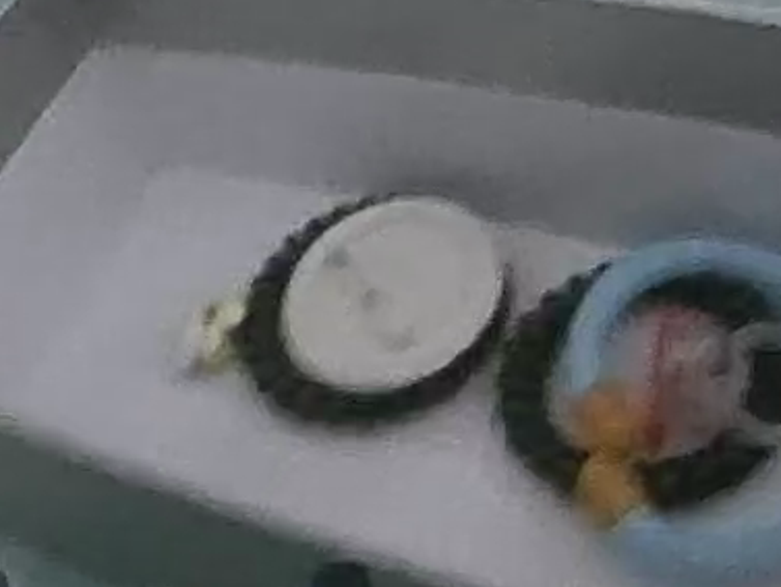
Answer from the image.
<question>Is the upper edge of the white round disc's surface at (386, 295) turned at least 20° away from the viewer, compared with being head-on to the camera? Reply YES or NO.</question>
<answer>YES</answer>
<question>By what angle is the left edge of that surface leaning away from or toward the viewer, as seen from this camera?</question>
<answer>19° away</answer>
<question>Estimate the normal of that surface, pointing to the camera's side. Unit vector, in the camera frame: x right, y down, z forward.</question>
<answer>(-0.27, -0.56, -0.78)</answer>
